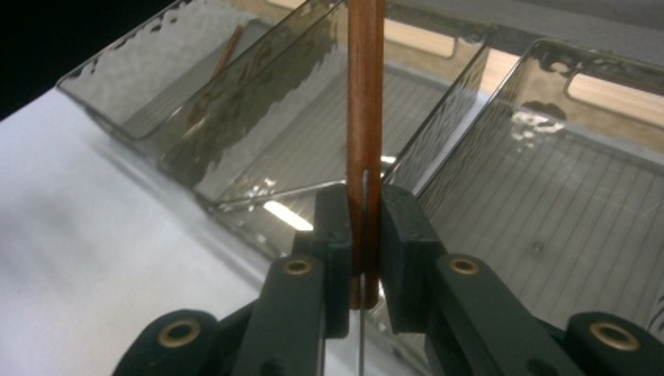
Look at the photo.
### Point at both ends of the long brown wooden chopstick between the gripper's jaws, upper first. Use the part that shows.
(367, 0) and (364, 308)

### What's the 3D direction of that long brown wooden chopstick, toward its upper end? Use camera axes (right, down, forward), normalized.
(0.00, -0.99, -0.15)

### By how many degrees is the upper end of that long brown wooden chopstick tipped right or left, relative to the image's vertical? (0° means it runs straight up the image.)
Right by 1°.

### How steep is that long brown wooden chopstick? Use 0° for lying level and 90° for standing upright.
41°.

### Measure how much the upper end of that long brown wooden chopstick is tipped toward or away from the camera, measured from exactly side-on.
Toward the camera by 5°.

